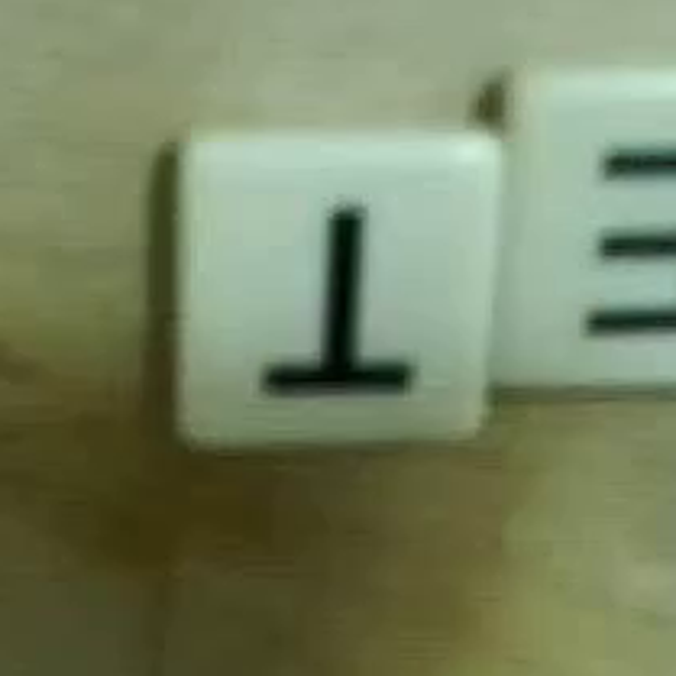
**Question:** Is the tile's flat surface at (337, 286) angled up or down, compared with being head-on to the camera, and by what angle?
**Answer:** Down by 19°.

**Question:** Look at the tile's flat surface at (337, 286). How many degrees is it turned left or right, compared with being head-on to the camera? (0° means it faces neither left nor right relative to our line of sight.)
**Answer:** Right by 9°.

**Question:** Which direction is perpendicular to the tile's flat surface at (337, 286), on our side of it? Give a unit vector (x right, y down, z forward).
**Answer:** x=0.15, y=0.34, z=-0.93

